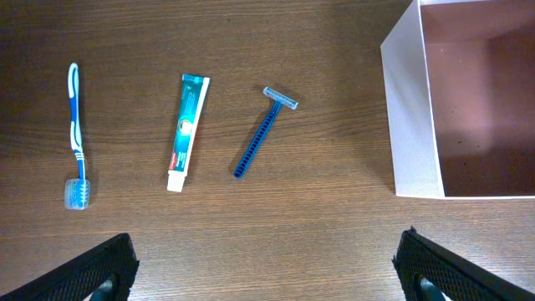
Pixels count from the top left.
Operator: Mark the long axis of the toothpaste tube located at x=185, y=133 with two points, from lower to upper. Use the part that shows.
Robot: x=173, y=191 and x=197, y=74
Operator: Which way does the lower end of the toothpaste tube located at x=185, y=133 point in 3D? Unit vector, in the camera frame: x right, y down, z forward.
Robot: [-0.13, 0.97, -0.23]
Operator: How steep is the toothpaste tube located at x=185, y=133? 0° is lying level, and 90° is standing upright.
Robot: 5 degrees
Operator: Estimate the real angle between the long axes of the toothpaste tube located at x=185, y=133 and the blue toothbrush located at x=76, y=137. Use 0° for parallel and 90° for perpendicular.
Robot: 18 degrees
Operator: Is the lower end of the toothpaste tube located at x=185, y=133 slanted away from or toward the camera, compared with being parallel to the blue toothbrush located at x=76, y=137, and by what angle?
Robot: away by 1 degree
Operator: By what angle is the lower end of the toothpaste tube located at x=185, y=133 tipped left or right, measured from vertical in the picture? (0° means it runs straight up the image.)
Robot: left by 12 degrees
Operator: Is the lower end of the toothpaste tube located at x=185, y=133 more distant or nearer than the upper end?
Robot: nearer
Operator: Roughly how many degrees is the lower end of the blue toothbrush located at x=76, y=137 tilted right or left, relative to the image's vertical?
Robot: right by 4 degrees
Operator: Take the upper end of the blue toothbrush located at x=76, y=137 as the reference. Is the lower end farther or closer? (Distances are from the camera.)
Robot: closer
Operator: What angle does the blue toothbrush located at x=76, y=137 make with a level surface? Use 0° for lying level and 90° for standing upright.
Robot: 0 degrees
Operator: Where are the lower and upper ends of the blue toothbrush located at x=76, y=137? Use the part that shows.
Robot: x=81, y=209 and x=72, y=62
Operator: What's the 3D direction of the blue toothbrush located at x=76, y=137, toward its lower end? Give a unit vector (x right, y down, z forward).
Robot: [0.17, 0.97, -0.15]
